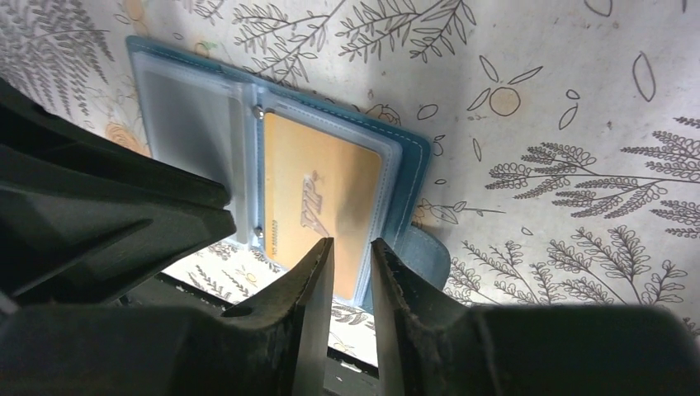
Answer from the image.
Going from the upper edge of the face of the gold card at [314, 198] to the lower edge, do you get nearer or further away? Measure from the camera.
further away

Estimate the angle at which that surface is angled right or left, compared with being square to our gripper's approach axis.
left by 28°

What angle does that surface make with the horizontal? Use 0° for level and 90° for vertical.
2°

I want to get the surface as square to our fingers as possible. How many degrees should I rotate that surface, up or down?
turn it down by 19°

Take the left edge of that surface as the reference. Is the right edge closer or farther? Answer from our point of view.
closer

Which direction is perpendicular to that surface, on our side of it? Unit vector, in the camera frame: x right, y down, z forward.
(-0.46, 0.45, -0.77)

